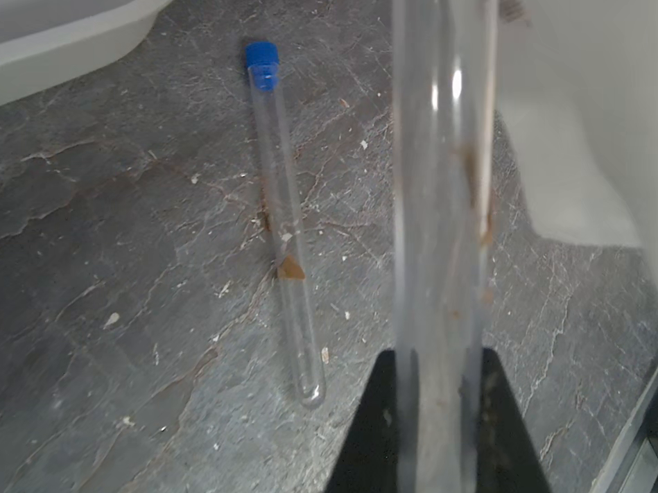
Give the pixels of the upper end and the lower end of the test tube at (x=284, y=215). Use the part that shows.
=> (x=261, y=41) and (x=310, y=409)
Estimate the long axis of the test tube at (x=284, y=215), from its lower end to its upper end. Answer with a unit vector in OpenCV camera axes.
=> (-0.19, -0.98, 0.00)
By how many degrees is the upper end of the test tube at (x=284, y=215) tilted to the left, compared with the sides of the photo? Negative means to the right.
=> 8
